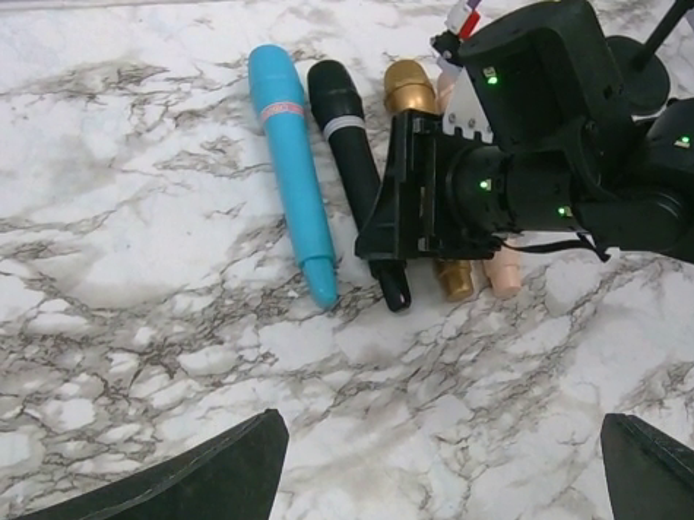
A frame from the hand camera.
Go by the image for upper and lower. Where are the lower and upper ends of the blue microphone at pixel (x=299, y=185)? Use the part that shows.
(x=327, y=307) and (x=268, y=45)

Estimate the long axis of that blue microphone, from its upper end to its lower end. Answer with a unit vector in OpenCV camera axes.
x=0.20, y=0.90, z=-0.38

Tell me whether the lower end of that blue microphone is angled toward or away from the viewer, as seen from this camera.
Toward.

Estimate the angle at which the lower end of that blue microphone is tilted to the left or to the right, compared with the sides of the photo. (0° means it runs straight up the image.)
13° right.

